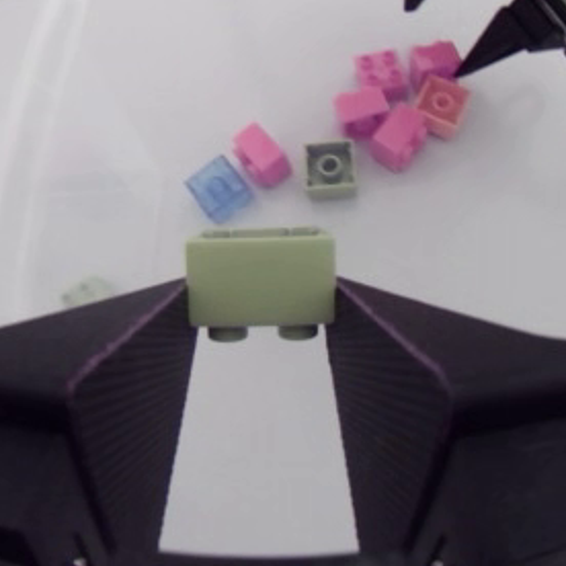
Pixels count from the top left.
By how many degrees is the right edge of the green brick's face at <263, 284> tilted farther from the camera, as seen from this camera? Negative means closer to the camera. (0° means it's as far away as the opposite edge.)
-2

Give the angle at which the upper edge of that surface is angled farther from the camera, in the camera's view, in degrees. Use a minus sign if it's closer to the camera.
-13

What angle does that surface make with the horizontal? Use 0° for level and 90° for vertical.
25 deg.

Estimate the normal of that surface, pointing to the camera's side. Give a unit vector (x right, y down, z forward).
[0.01, 0.22, -0.98]

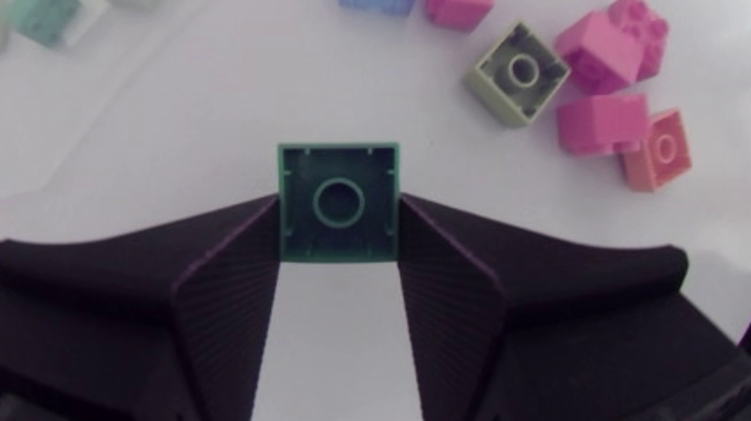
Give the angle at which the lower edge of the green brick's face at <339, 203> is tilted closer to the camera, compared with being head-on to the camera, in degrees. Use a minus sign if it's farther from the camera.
-7

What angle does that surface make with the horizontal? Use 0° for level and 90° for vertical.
2 deg.

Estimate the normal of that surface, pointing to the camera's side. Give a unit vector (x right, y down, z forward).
[0.07, 0.13, -0.99]

